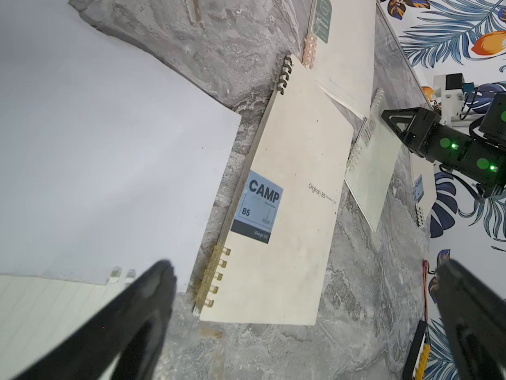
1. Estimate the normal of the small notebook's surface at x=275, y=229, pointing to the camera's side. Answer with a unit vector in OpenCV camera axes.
(0.67, 0.09, -0.74)
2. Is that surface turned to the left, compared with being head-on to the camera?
no
